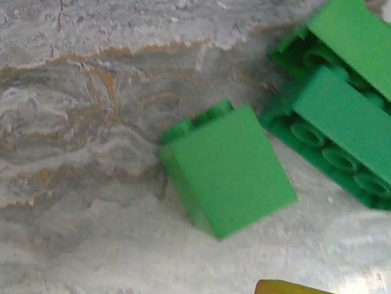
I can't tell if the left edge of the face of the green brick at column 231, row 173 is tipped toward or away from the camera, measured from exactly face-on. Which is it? Toward the camera
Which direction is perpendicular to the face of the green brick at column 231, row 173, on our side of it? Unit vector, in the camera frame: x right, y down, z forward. [0.24, -0.06, -0.97]
